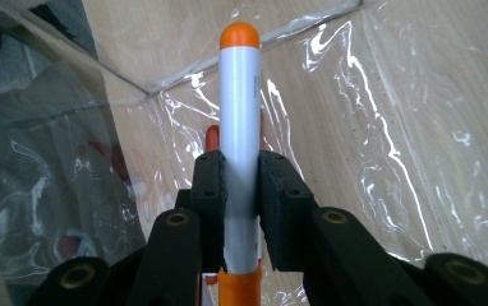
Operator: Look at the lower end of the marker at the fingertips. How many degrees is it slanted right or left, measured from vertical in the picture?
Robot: 1 deg right
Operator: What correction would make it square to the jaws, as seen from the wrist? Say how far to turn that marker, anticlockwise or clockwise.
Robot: Turn it 1 deg clockwise
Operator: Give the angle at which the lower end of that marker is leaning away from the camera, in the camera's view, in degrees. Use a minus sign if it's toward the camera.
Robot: 2
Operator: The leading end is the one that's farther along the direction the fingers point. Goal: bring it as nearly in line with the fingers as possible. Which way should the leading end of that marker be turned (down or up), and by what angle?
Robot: Turn it 72 deg down
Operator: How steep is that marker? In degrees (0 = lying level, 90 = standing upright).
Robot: 1 deg
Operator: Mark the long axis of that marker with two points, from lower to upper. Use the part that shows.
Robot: <242, 304> and <239, 23>
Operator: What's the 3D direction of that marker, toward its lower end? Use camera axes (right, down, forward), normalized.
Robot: (0.01, 1.00, 0.00)
